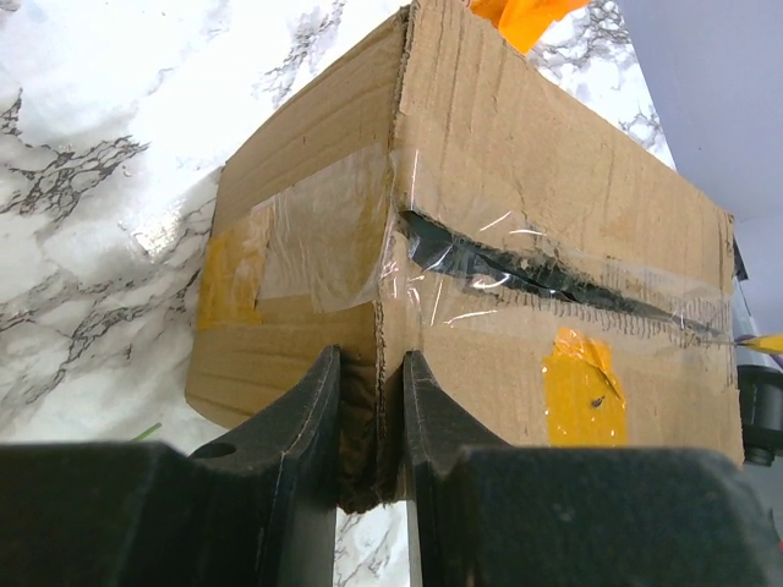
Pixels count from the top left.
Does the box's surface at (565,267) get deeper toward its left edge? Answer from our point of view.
no
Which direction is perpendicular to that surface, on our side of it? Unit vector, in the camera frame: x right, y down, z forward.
[0.56, -0.05, -0.83]
